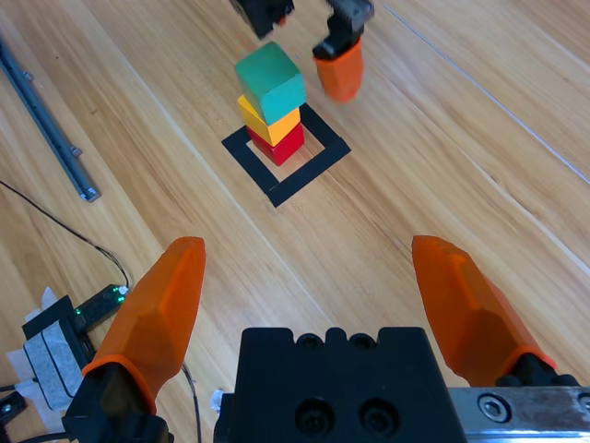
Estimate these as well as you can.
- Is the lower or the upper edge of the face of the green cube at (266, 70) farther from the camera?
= the upper edge
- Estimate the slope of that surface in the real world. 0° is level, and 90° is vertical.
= 1 degree
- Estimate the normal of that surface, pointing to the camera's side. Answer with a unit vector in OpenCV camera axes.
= (-0.09, -0.28, -0.95)
